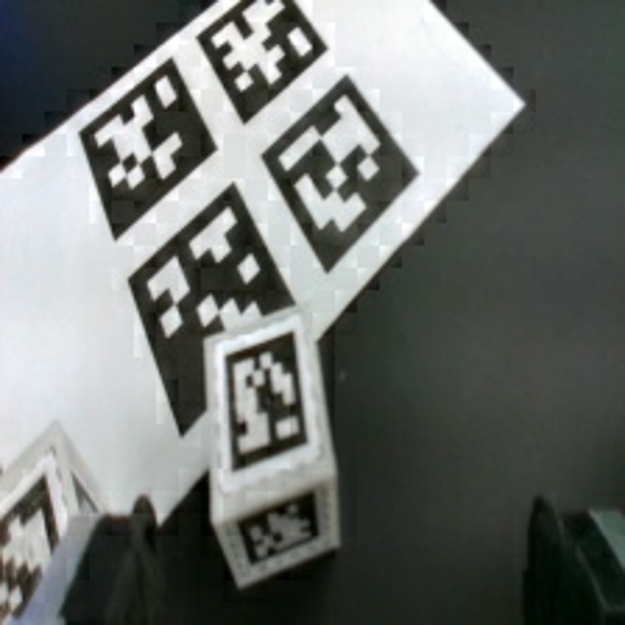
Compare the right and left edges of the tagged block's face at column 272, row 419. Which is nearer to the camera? The right edge
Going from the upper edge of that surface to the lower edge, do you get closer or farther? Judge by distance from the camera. Closer
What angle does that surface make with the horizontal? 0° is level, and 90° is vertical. 1°
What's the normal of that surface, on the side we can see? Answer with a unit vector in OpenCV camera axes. [-0.08, -0.59, -0.80]
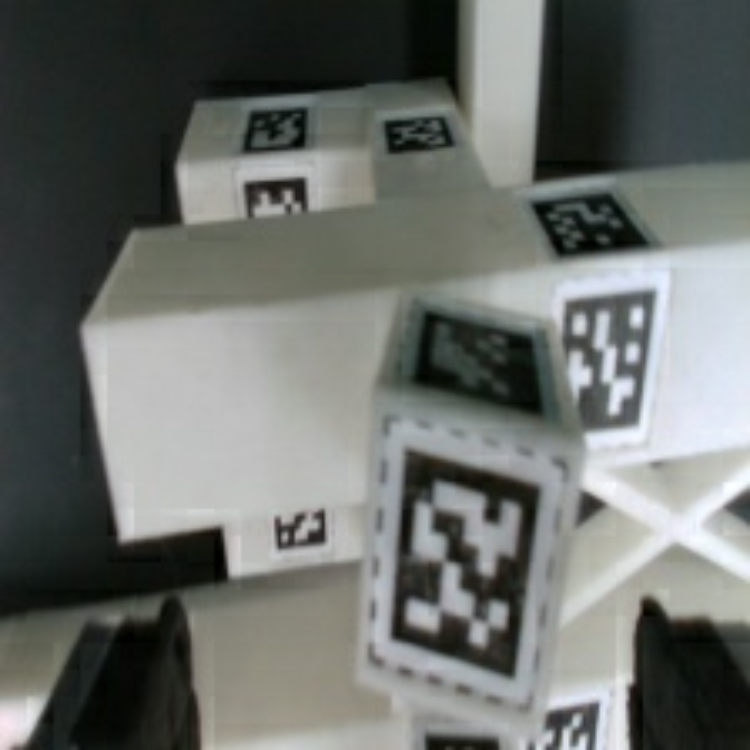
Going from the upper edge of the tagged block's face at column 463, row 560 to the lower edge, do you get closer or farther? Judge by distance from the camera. Farther
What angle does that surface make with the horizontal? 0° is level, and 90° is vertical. 16°
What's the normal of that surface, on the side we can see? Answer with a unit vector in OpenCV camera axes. [-0.20, 0.35, -0.92]
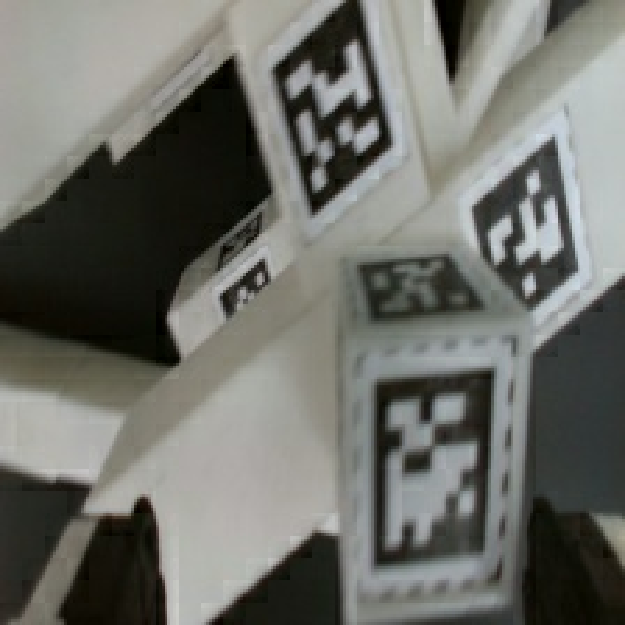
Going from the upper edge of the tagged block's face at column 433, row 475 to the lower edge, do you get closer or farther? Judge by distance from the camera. Farther
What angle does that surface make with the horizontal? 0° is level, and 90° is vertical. 0°
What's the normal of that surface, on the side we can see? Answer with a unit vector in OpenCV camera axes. [0.03, 0.31, -0.95]
